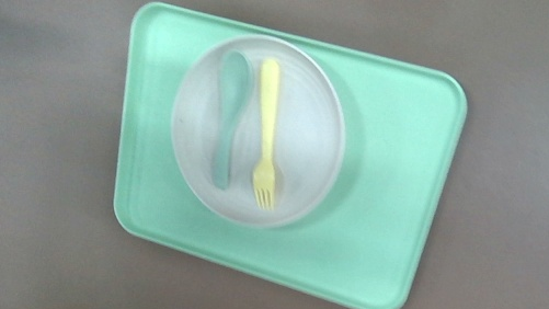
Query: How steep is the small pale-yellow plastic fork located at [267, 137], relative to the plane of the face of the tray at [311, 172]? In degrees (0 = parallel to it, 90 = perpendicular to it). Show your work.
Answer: Ends: lower [263, 209]; upper [271, 58]
Axis, upper to lower (right, down, forward): (-0.08, 1.00, 0.03)
Other normal: (-0.37, 0.01, -0.93)
Result: 1°
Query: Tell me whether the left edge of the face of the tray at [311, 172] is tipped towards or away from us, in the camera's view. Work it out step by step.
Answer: Normal (right, down, forward): (-0.37, 0.01, -0.93)
Result: away from us
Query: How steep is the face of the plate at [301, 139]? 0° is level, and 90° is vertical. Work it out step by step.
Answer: Normal (right, down, forward): (-0.34, 0.01, -0.94)
Up: (-0.38, 0.00, -0.93)
Result: 2°
